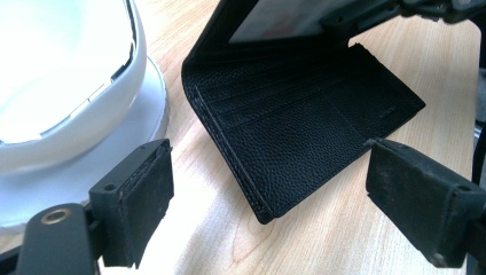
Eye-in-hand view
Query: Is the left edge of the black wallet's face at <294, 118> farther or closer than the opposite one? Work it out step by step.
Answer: Normal (right, down, forward): [0.30, -0.45, -0.84]
Result: closer
